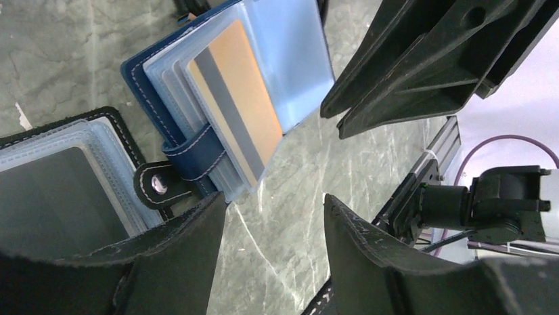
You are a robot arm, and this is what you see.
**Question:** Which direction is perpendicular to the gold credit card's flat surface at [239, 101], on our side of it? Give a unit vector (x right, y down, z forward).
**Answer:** (0.89, 0.04, -0.46)

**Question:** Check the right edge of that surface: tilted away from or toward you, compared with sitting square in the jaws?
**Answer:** away from me

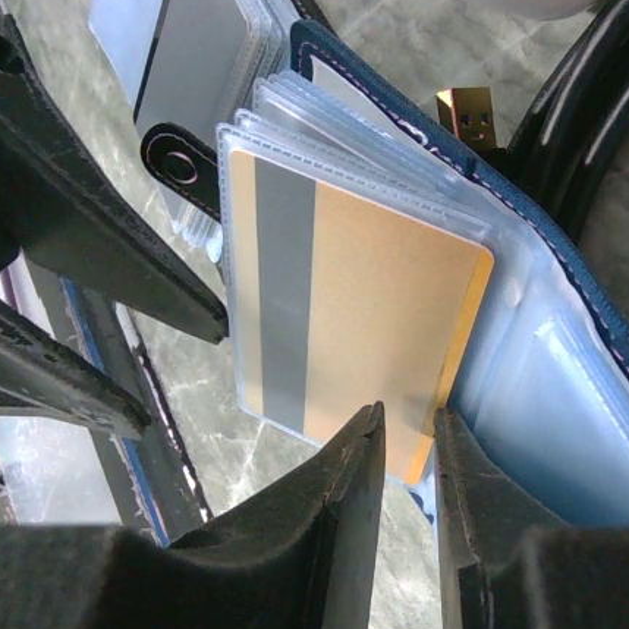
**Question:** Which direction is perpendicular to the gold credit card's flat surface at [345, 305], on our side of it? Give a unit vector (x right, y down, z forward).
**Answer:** (-0.51, 0.60, -0.62)

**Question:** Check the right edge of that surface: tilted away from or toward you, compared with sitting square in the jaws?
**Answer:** toward me

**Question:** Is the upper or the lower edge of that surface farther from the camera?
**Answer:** the lower edge

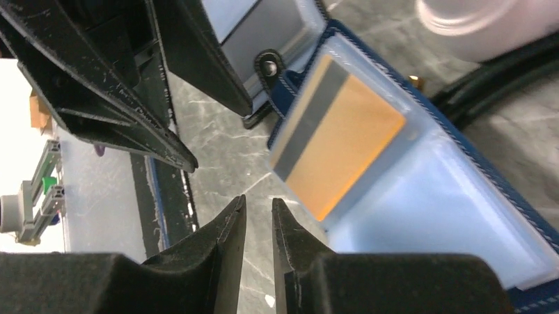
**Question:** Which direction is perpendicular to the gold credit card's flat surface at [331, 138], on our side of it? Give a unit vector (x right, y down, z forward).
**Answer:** (-0.70, 0.25, -0.67)

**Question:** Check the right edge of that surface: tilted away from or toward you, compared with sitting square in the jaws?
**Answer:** toward me

